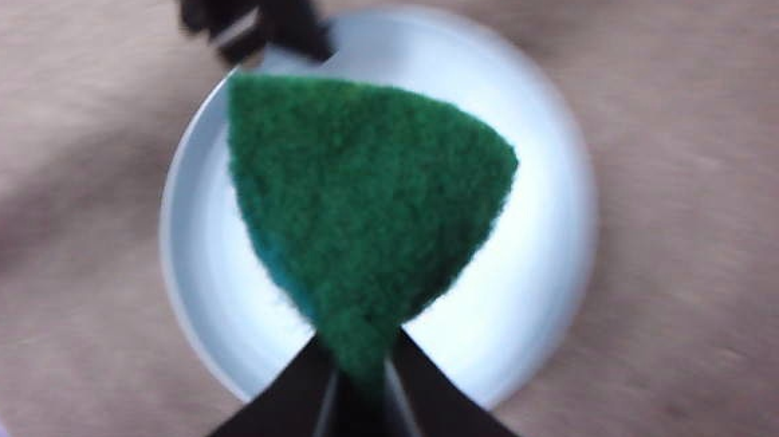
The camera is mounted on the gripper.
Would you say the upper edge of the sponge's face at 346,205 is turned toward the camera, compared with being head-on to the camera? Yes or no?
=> No.
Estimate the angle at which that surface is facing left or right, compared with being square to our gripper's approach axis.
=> Right by 3 degrees.
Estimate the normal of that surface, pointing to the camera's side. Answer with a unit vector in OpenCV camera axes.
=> (0.10, -0.13, -0.99)
